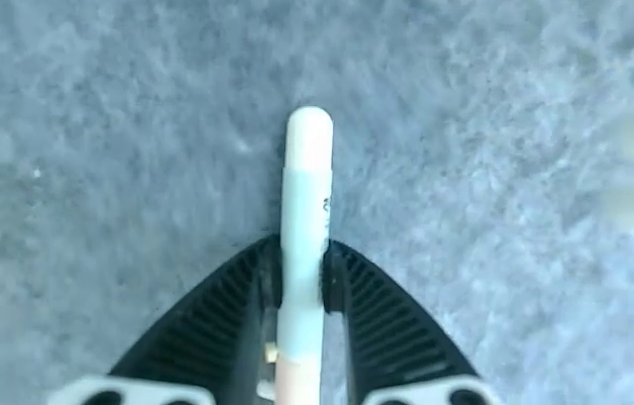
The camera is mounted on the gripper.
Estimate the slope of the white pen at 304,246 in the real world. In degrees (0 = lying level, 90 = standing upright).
4 deg
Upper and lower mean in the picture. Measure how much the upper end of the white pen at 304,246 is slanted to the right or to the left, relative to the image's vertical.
right by 3 deg
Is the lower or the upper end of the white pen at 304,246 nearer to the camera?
upper
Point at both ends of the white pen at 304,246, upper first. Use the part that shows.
312,107 and 294,404
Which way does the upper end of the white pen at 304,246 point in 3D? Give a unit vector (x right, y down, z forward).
[0.06, -0.97, -0.25]
